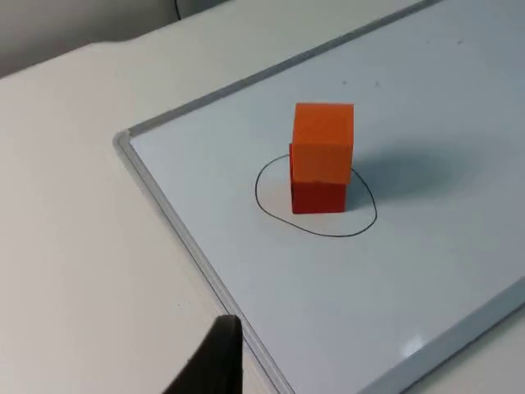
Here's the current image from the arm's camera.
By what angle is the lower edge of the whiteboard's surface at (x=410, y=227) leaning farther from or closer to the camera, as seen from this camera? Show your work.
Normal (right, down, forward): [-0.09, -0.66, -0.75]
Result: closer to the camera by 38 degrees
